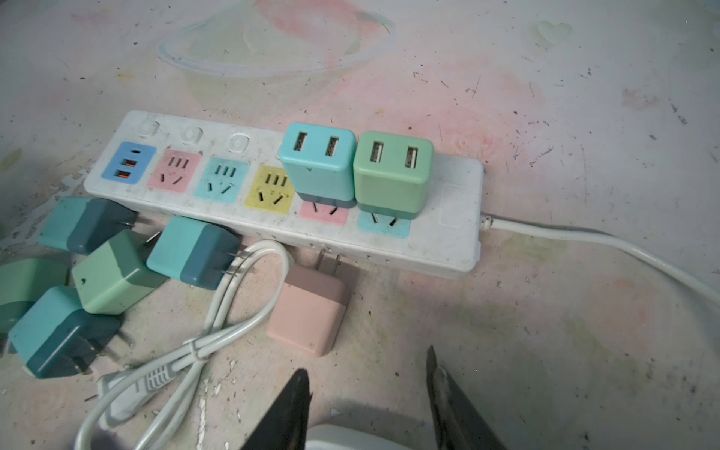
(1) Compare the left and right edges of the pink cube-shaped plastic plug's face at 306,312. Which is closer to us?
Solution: the right edge
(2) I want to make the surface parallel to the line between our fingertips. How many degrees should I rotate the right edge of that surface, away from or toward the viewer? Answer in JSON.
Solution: {"turn": "away", "degrees": 6}
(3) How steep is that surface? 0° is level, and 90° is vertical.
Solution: 3°
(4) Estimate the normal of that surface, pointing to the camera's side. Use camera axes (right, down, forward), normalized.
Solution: x=-0.11, y=-0.35, z=-0.93
